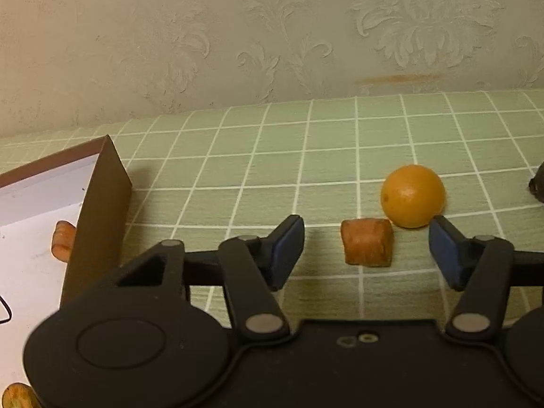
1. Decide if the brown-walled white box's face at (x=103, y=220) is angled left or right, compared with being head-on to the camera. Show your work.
Normal (right, down, forward): [0.97, -0.25, 0.02]
Result: right
